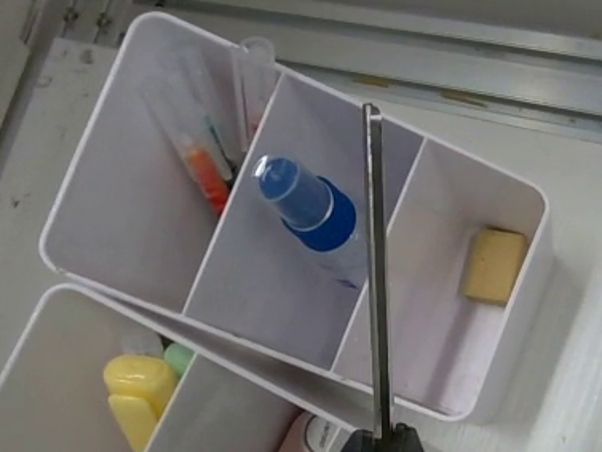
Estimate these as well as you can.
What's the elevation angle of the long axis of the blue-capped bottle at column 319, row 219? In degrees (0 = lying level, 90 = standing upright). 76°.
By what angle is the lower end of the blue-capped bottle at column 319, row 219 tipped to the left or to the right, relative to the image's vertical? Right by 37°.
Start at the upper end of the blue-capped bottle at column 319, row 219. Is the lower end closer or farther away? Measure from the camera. Farther away.
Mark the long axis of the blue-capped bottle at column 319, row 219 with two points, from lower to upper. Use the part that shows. column 366, row 283 and column 269, row 151
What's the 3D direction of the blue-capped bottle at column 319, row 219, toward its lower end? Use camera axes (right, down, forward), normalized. (0.43, 0.54, 0.73)
